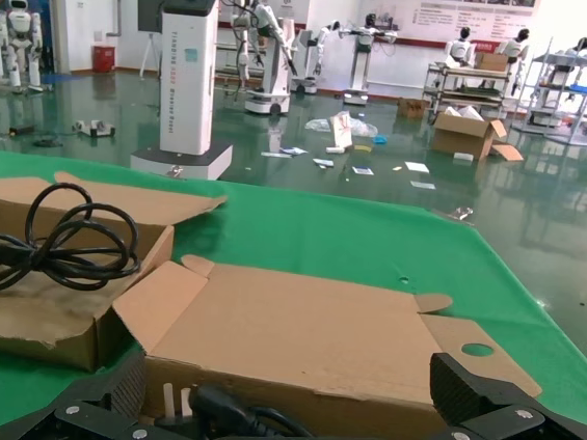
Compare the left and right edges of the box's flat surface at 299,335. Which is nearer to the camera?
The left edge

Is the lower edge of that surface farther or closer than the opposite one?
Closer

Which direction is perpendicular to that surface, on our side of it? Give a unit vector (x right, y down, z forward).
x=0.13, y=-0.97, z=-0.20

